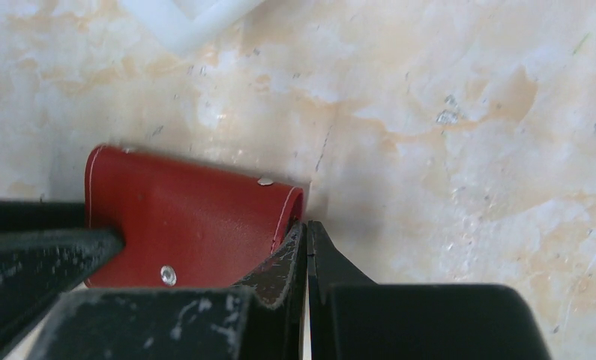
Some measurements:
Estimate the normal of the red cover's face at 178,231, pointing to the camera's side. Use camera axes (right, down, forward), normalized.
[-0.35, 0.10, -0.93]
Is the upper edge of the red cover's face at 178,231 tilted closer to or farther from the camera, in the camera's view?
Closer.
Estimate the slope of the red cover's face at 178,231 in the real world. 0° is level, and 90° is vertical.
5°.
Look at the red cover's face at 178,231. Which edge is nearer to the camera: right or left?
Right.
